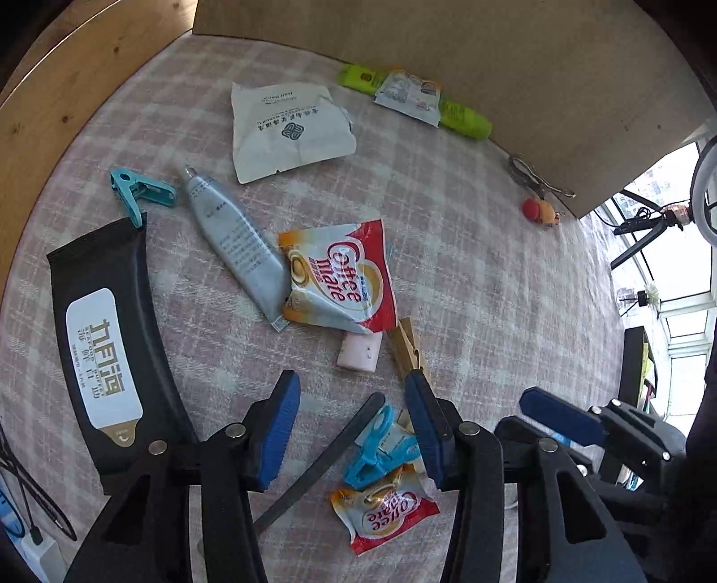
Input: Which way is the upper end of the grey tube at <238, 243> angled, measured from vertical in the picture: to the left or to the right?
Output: Left
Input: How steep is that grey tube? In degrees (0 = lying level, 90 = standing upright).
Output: 5 degrees
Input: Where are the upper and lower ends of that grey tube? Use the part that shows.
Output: <186, 167> and <295, 318>
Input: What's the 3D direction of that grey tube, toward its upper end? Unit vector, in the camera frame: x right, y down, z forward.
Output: [-0.59, -0.79, -0.15]
